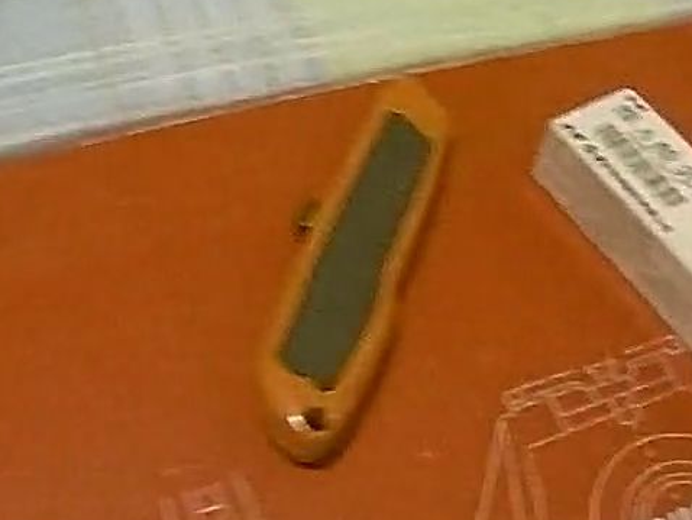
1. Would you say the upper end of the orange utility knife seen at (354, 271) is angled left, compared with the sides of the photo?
No
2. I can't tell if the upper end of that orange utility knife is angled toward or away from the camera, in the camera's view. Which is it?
Away from the camera
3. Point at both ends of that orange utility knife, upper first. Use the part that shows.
(419, 83) and (288, 458)
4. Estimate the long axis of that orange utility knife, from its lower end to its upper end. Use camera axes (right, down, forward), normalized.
(0.26, -0.73, 0.63)
